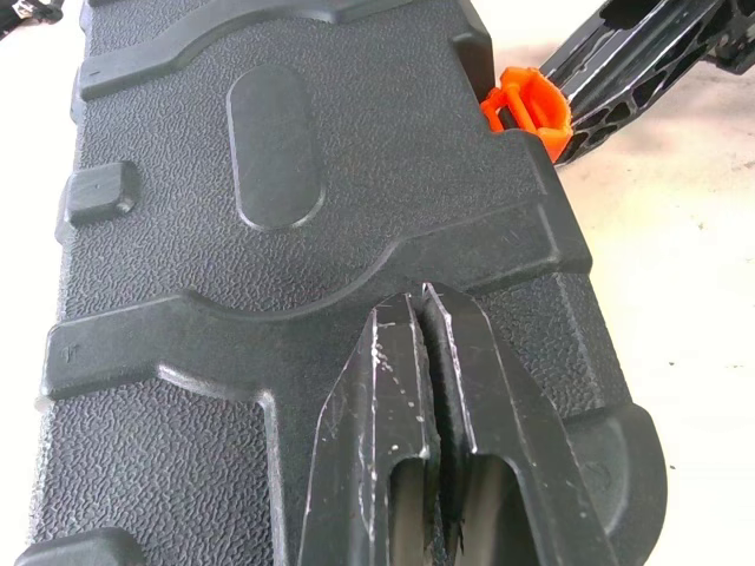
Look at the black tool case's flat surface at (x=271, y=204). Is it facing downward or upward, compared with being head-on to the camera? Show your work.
Normal (right, down, forward): x=-0.16, y=-0.45, z=-0.88
Result: up
